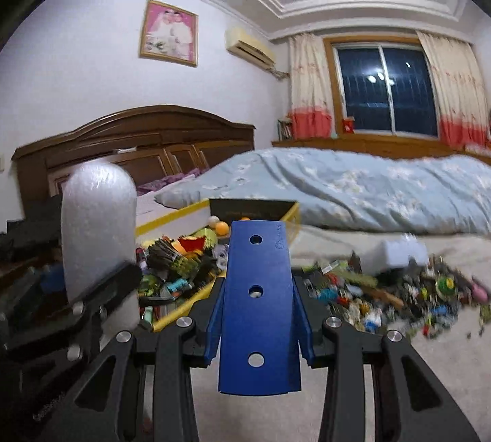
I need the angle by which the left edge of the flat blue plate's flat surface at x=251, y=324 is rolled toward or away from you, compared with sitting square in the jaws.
Toward by 2°.
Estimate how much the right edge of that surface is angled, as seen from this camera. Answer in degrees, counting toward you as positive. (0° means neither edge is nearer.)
-1
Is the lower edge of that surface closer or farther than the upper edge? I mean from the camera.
Closer.
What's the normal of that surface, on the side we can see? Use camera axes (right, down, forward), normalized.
(0.00, -0.70, -0.72)
